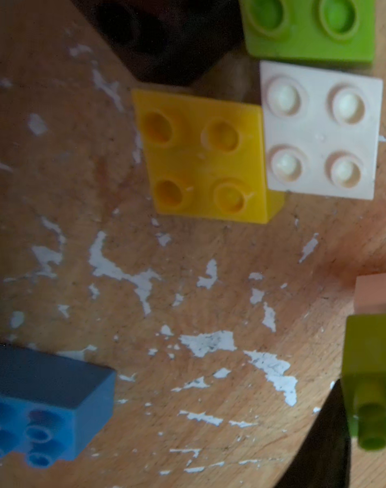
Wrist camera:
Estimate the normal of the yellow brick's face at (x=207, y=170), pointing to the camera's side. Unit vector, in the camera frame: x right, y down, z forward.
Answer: [-0.48, 0.40, -0.78]
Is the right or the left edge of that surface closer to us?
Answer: right
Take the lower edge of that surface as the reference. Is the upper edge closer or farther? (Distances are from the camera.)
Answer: closer
